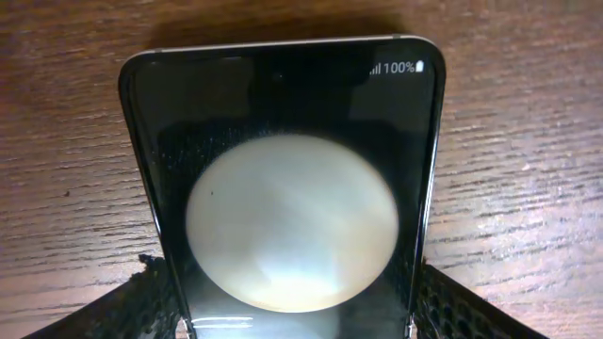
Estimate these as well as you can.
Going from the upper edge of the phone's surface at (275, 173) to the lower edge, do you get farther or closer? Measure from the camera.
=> farther
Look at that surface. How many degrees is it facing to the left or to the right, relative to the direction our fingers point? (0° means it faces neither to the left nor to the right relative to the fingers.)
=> 0 degrees
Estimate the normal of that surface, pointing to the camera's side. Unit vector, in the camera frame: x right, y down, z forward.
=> x=0.00, y=0.27, z=-0.96
